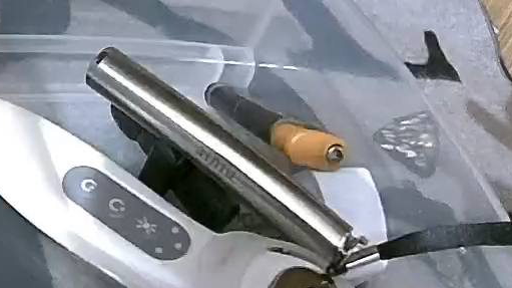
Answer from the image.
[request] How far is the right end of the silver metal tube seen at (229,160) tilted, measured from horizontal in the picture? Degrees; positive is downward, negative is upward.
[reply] 38
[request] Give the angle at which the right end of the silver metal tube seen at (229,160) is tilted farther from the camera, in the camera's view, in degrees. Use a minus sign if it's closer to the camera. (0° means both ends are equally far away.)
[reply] -12
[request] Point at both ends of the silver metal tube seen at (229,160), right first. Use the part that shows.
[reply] (359,266) and (92,61)
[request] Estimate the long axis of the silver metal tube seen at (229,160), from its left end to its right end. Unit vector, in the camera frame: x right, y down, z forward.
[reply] [0.80, 0.58, -0.17]
